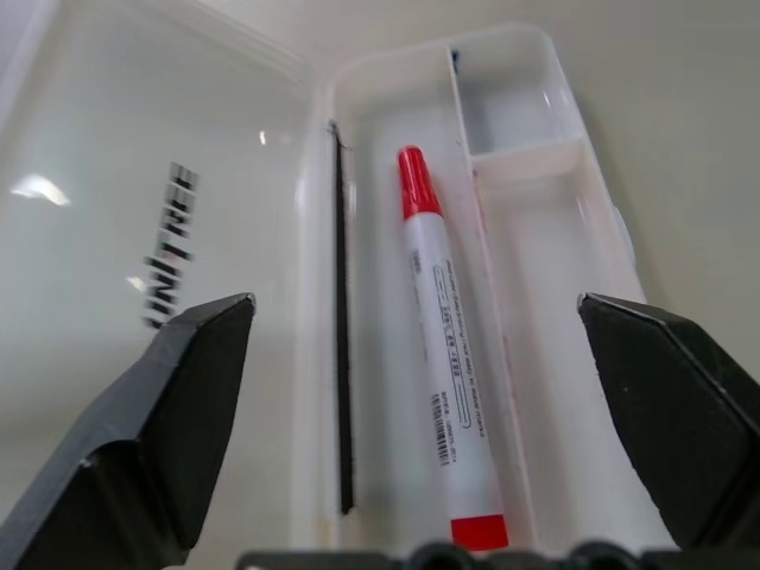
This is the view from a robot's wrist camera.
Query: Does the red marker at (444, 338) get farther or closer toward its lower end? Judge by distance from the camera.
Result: Closer.
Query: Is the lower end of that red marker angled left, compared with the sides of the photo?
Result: Nope.
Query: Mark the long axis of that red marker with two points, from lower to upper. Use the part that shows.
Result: (482, 550) and (409, 147)
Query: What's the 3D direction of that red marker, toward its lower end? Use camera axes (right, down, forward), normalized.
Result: x=0.12, y=0.91, z=-0.39
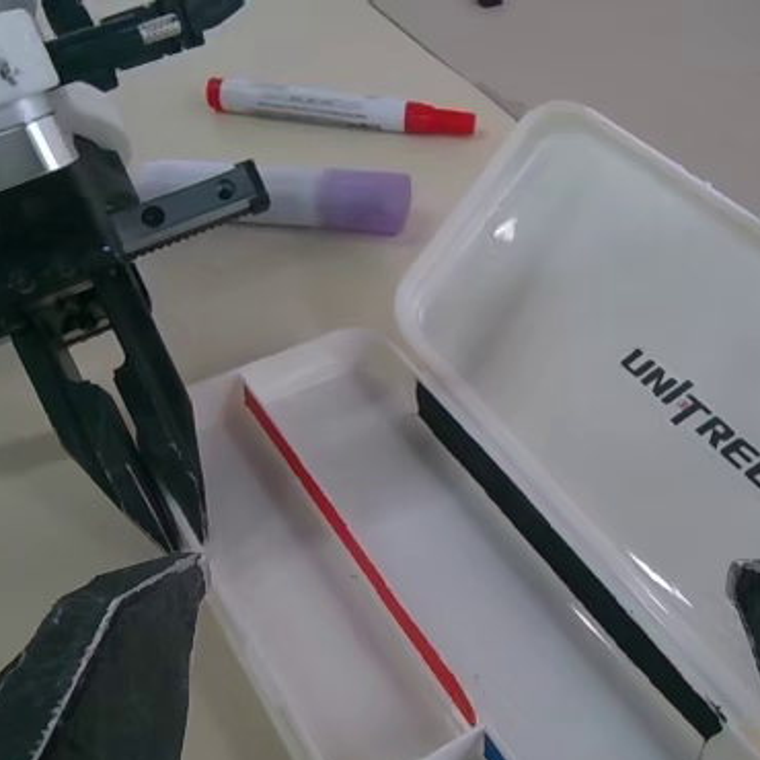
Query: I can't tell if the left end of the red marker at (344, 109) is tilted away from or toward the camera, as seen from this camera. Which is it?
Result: Away from the camera.
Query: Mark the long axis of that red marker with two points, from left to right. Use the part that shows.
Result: (208, 93) and (475, 125)
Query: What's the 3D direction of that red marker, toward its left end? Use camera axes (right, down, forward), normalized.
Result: x=-0.97, y=-0.15, z=0.17
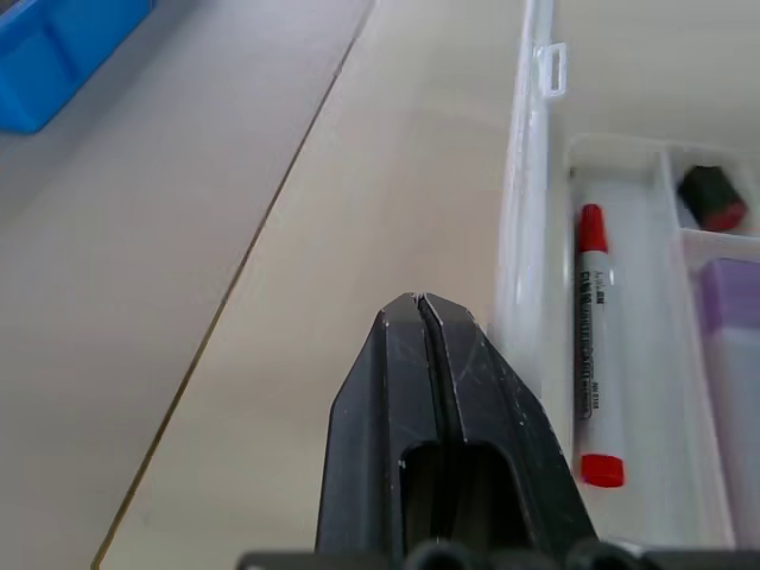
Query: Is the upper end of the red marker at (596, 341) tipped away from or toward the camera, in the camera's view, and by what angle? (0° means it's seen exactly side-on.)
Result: 26 degrees away from the camera.
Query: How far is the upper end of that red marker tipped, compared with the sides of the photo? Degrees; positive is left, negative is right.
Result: 2
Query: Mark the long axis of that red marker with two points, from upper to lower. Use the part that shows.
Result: (590, 204) and (600, 486)
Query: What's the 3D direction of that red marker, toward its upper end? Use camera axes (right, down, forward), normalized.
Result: x=0.18, y=-0.86, z=0.48
